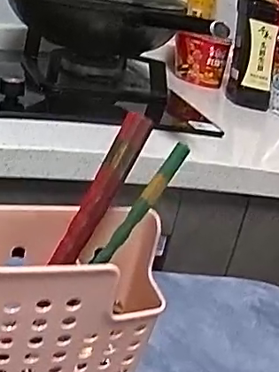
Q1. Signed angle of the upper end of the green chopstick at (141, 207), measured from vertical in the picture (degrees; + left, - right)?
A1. -36

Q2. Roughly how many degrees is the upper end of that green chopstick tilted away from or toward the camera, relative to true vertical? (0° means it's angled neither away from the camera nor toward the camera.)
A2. 17° away from the camera.

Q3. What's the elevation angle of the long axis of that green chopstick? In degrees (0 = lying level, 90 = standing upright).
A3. 62°.

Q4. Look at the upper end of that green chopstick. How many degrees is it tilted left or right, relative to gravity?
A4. 24° right.

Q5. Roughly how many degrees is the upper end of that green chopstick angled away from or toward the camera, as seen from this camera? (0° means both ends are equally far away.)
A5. 8° toward the camera.

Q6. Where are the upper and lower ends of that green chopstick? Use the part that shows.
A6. (185, 145) and (95, 267)

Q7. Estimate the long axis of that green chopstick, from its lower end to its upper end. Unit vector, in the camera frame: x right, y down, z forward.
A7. [0.61, -0.79, -0.10]

